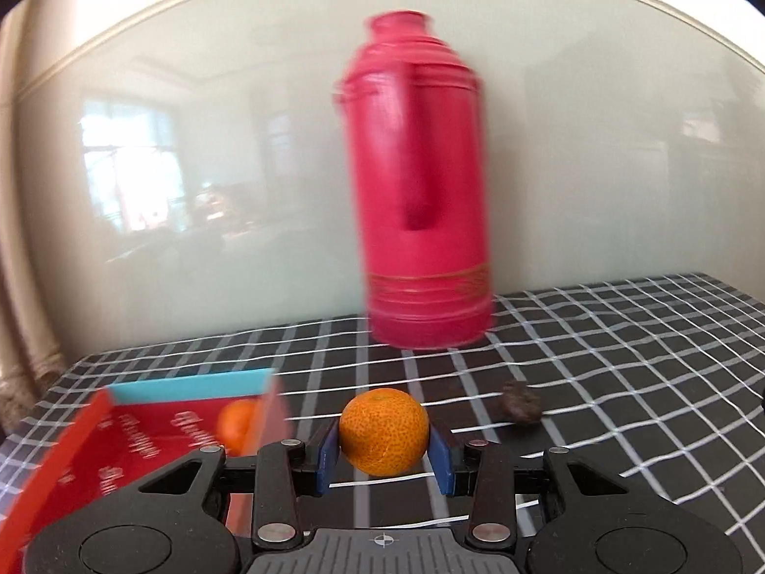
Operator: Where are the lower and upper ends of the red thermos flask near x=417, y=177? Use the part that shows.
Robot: x=427, y=348 and x=399, y=11
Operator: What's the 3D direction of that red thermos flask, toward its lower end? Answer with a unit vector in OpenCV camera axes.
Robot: x=0.10, y=0.92, z=0.38
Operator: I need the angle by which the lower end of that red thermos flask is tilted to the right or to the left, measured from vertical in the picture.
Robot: 5° to the right
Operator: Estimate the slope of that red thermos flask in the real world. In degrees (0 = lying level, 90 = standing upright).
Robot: 86°
